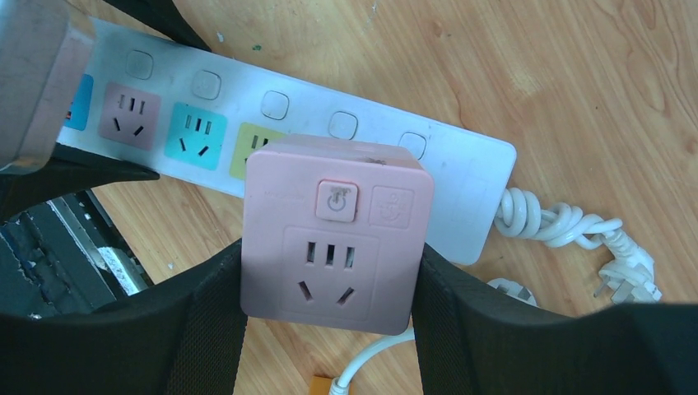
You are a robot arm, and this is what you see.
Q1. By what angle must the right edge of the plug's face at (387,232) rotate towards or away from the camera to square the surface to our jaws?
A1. turn it away from the camera by 2 degrees

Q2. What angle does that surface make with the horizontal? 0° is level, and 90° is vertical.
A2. 3 degrees

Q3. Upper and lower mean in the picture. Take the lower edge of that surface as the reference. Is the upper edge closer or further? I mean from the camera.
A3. closer

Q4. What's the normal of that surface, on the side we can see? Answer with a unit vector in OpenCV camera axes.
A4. (-0.03, 0.20, -0.98)

